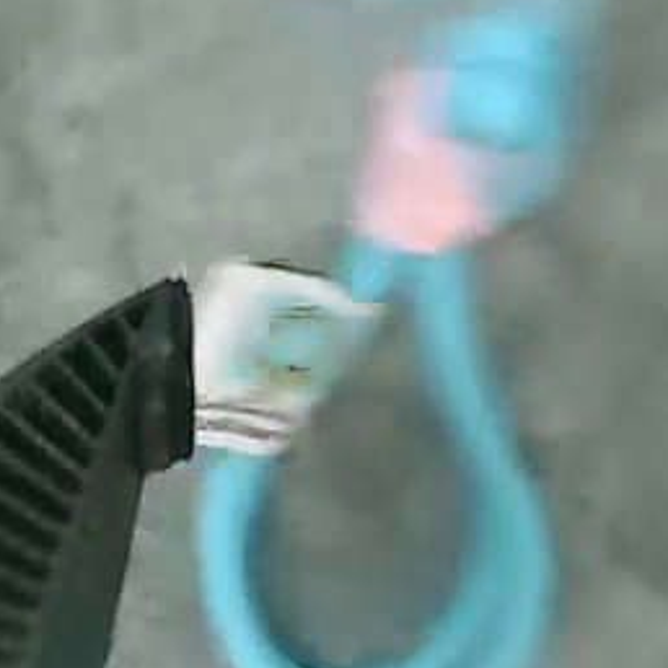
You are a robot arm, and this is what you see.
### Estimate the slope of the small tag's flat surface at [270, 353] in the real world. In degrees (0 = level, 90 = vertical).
0°

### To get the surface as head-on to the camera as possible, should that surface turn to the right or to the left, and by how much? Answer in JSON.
{"turn": "left", "degrees": 5}

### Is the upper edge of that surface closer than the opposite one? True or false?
True

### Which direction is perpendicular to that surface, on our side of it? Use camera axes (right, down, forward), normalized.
[0.15, 0.18, -0.97]

